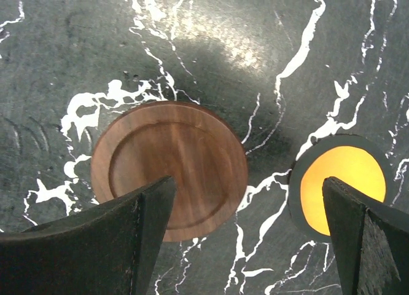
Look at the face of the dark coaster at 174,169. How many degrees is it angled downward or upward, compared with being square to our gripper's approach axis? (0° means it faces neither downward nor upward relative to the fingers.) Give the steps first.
Normal (right, down, forward): (0.06, 0.28, -0.96)
Fingers: (0.12, -0.76, 0.64)
Result: Up by 33°.
